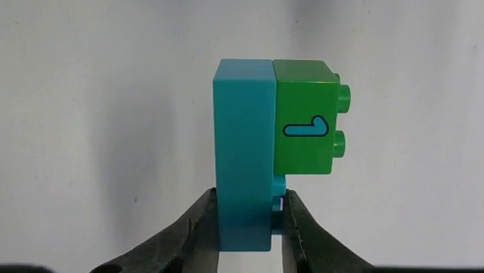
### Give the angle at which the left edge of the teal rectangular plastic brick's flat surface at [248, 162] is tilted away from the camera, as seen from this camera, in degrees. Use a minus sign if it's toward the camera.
3

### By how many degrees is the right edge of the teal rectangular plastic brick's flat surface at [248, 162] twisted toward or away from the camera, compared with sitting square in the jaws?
0 degrees.

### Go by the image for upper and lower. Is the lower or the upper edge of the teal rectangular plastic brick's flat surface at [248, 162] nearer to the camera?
Upper.

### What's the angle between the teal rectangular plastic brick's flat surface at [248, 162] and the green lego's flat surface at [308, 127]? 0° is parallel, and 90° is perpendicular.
5 degrees.

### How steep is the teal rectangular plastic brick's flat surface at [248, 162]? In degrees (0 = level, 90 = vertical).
31 degrees.

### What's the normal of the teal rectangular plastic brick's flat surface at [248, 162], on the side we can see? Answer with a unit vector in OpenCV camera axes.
[-0.07, 0.36, -0.93]

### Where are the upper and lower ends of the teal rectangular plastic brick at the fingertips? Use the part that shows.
[245, 60] and [244, 250]

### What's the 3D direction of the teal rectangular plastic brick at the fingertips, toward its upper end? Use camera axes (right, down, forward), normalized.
[0.00, -0.93, -0.36]

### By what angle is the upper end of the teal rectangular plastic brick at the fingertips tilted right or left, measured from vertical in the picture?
0 degrees.

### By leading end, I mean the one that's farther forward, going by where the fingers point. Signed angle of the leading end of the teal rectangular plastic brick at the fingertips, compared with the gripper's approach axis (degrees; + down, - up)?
-63

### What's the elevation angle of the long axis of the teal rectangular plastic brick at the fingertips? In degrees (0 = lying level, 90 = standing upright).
2 degrees.

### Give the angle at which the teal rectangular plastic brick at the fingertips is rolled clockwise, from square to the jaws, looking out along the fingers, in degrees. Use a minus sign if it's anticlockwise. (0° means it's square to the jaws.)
2

